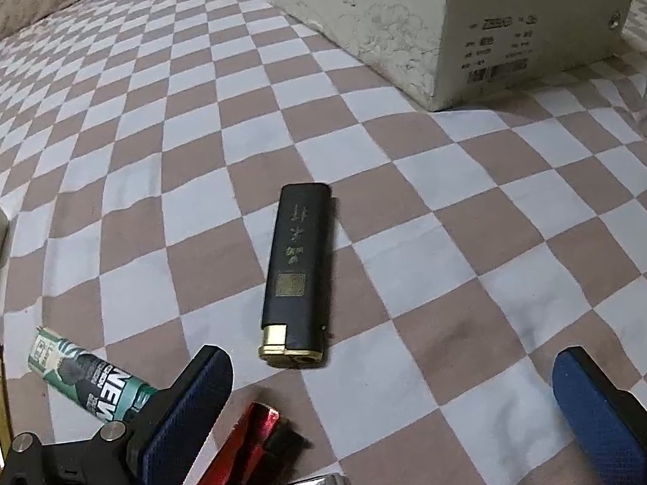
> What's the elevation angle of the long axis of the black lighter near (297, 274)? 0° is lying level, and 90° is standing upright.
0 deg
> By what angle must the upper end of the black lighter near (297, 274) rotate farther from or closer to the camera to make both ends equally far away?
turn it closer to the camera by 33 deg
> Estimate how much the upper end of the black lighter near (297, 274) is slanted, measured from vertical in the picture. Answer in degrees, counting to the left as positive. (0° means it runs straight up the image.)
-7
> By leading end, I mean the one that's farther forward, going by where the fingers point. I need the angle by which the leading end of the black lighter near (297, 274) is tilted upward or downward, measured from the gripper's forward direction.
up by 39 deg
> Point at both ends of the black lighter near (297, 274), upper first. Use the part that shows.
(310, 182) and (288, 367)
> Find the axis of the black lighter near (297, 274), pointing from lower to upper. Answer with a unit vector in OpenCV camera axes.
x=0.08, y=-0.81, z=0.58
